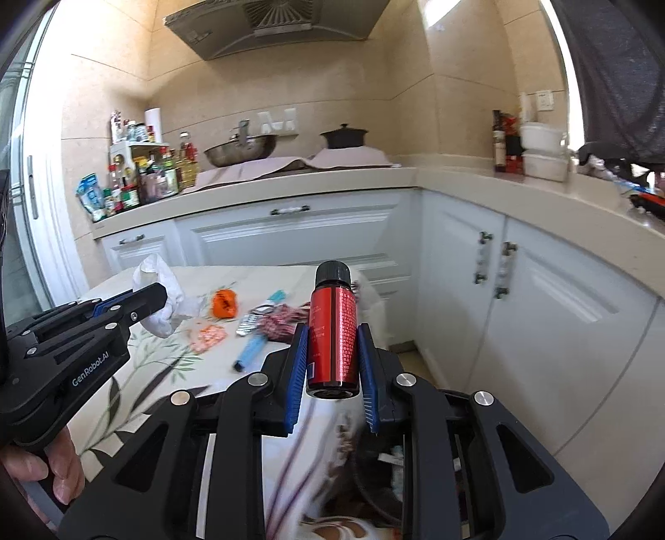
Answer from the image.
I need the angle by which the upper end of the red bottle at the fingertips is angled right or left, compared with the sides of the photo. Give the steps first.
Ends: upper (333,260); lower (331,398)
Result: 1 degree right
